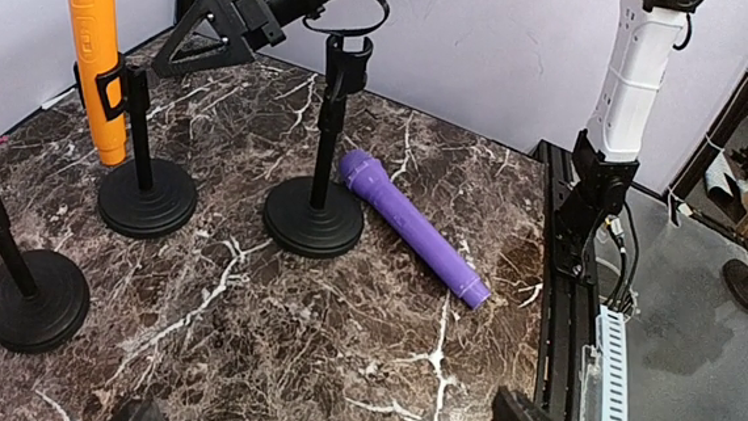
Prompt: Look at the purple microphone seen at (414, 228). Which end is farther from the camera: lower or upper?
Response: Upper

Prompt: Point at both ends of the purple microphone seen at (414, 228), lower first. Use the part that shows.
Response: (482, 302) and (344, 156)

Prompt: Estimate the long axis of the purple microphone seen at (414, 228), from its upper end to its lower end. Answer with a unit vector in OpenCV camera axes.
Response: (0.64, 0.69, -0.35)

